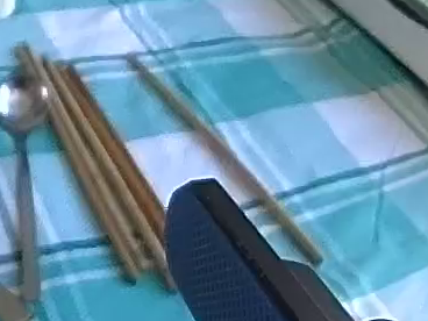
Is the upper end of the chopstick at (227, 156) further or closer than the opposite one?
further

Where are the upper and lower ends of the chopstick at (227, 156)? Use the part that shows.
(127, 54) and (322, 260)

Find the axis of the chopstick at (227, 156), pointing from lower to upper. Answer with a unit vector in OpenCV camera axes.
x=-0.59, y=-0.62, z=0.52

